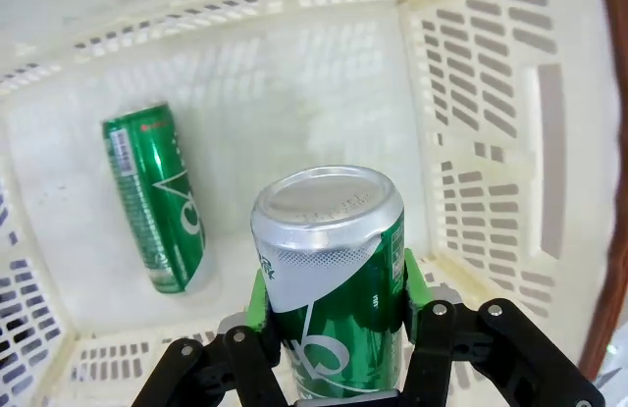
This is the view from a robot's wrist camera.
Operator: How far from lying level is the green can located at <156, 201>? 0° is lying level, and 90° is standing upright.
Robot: 1°
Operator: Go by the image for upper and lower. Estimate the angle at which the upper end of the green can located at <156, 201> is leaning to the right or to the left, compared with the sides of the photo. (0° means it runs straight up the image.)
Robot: 16° to the left
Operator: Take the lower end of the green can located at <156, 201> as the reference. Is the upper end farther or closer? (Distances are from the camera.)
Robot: closer
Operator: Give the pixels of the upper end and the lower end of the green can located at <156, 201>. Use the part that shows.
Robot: <133, 109> and <186, 290>
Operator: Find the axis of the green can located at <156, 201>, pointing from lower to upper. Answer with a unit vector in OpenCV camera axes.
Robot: (-0.19, -0.94, -0.29)
